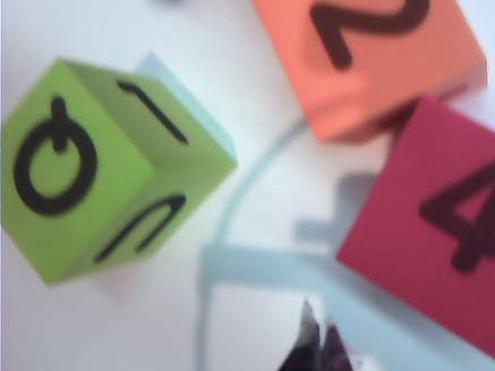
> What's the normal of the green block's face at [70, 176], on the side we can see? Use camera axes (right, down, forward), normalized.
(-0.43, 0.06, -0.90)
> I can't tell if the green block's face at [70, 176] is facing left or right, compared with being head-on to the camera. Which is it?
Left
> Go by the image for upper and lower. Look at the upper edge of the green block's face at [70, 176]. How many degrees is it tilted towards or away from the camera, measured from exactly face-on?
Towards by 2°
